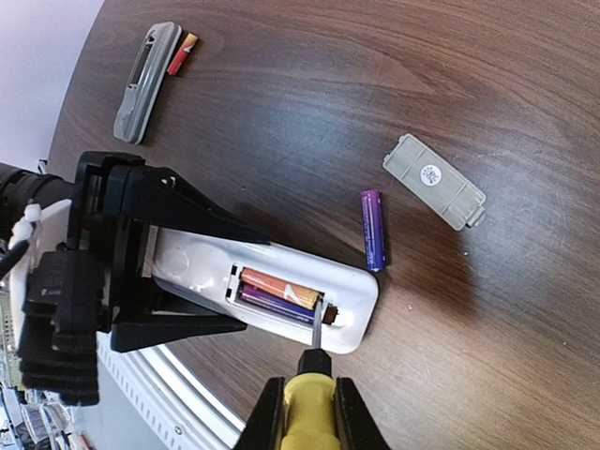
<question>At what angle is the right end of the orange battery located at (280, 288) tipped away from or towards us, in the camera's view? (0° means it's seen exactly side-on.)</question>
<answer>Towards by 6°</answer>
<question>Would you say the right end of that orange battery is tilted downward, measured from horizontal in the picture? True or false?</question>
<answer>True</answer>
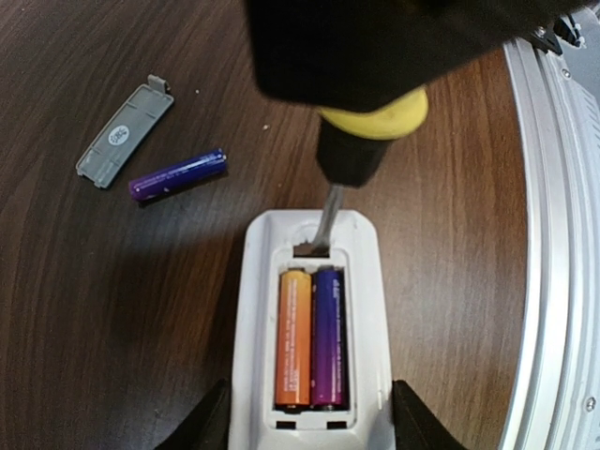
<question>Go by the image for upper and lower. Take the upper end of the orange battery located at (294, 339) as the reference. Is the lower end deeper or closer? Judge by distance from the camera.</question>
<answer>Closer</answer>
